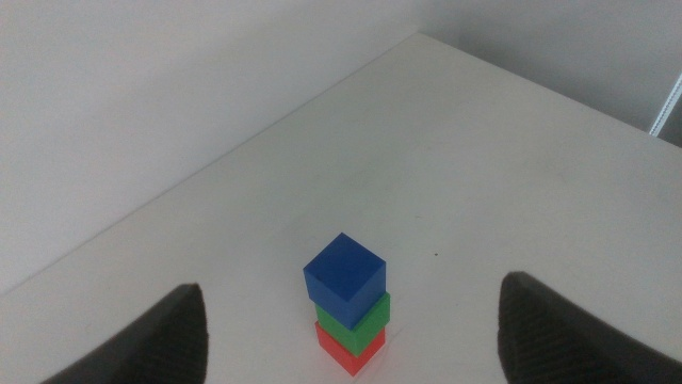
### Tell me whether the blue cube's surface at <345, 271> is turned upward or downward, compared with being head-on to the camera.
upward

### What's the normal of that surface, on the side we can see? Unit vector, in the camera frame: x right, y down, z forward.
[-0.11, -0.57, -0.81]

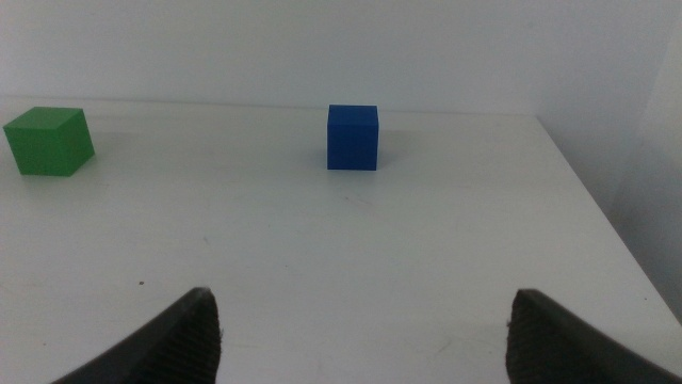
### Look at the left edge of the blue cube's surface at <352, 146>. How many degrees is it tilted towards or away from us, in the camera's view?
1 degree away from us

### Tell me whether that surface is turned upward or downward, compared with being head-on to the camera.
downward

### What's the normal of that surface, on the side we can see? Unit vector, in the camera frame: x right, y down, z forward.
[-0.04, 0.61, -0.79]

